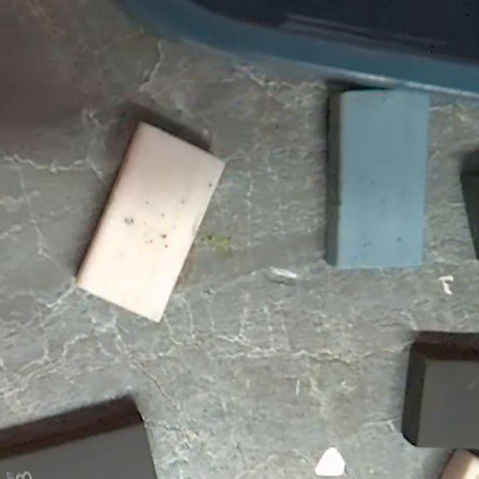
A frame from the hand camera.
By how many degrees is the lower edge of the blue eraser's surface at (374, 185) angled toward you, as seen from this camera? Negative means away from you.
-3
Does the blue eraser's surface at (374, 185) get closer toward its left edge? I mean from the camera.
Yes.
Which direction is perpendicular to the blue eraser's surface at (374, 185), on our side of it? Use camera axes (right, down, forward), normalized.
(0.23, 0.11, -0.97)
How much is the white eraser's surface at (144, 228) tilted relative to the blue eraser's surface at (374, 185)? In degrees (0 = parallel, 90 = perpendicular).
1 deg.
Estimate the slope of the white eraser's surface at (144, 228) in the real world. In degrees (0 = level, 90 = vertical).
1 deg.
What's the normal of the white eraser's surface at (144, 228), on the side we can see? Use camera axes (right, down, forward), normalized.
(0.25, 0.10, -0.96)
